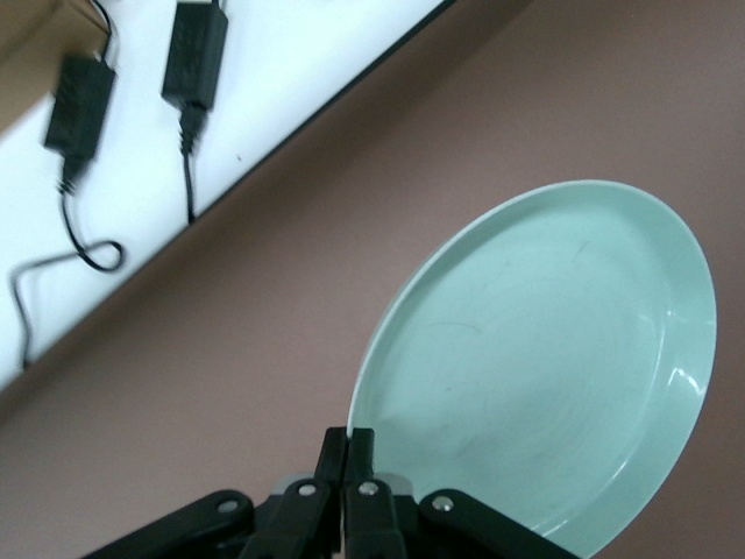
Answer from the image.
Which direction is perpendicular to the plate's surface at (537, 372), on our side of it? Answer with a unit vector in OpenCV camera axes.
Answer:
x=0.30, y=0.21, z=-0.93
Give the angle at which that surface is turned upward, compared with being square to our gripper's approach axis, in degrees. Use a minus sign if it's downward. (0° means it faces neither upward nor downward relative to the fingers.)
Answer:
-9
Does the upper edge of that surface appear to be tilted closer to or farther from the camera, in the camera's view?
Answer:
closer to the camera
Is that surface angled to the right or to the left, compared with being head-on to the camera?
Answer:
to the right
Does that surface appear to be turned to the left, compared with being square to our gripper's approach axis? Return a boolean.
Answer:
false
